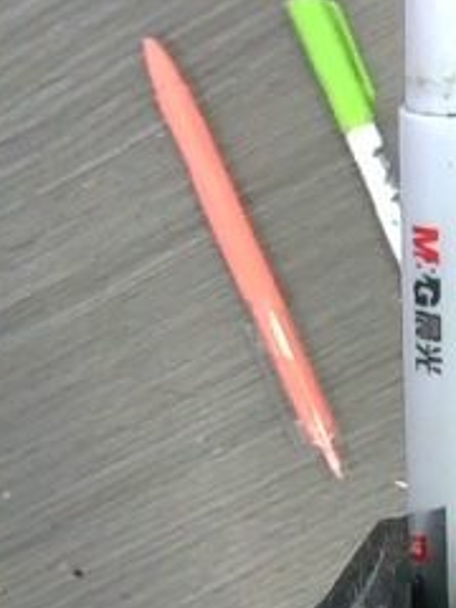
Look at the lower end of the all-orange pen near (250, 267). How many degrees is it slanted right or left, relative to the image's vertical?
Right by 24 degrees.

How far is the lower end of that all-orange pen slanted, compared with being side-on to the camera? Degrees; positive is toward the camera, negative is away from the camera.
4

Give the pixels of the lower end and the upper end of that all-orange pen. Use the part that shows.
(342, 476) and (149, 37)

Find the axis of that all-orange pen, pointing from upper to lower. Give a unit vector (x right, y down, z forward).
(0.40, 0.92, -0.04)

